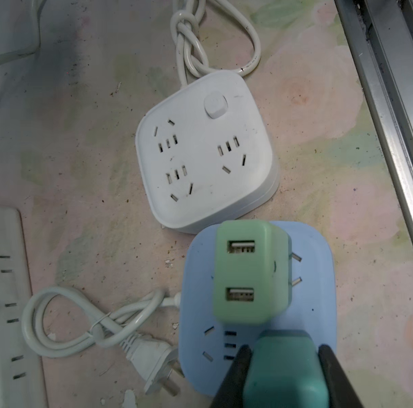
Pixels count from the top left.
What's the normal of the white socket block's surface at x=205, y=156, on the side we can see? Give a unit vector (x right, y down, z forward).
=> (-0.51, -0.22, -0.83)
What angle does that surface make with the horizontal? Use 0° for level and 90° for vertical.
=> 1 degree.
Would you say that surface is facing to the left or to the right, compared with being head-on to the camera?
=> Left.
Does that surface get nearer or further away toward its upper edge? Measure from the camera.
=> Further away.
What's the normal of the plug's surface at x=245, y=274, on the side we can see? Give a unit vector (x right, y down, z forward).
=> (-0.47, -0.19, -0.86)
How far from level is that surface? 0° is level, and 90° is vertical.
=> 4 degrees.
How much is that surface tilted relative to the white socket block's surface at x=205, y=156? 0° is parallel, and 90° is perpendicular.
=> 4 degrees.
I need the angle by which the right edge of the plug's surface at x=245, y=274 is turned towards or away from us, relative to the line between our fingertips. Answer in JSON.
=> {"direction": "towards", "degrees": 10}
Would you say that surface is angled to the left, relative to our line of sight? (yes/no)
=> Yes.
